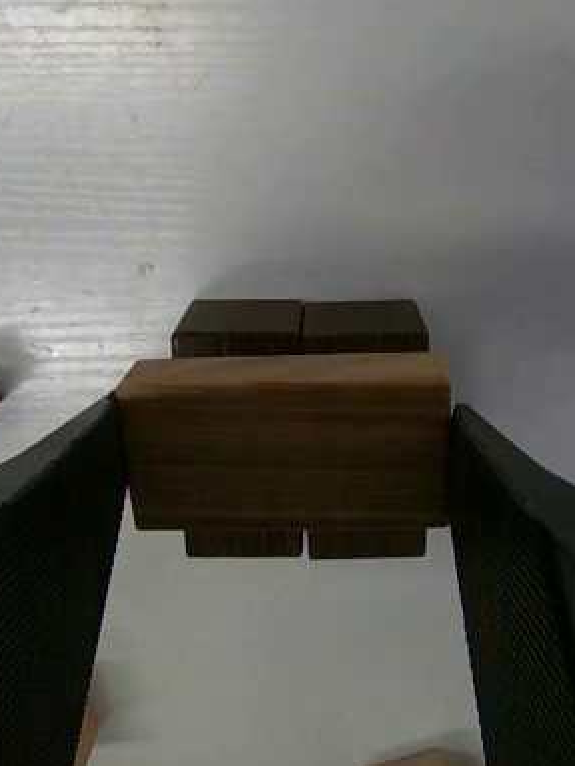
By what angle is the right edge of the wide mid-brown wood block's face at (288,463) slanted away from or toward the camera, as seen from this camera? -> 5 degrees toward the camera
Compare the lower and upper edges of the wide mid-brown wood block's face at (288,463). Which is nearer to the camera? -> the upper edge
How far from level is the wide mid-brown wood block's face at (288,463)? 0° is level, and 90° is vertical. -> 2 degrees
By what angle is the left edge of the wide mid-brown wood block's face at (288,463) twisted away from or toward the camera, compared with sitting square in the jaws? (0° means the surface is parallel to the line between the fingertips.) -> 2 degrees away from the camera
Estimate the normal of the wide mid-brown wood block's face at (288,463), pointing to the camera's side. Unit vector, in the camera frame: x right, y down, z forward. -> x=-0.08, y=0.35, z=-0.93
